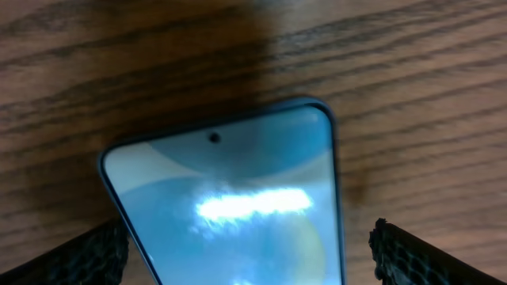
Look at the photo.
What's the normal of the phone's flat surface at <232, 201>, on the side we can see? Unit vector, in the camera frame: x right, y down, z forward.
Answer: (0.07, 0.36, -0.93)
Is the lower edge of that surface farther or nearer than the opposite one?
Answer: farther
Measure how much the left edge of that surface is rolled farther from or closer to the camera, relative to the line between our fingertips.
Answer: closer by 4°
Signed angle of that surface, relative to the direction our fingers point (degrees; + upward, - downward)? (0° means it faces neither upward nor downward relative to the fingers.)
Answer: 5
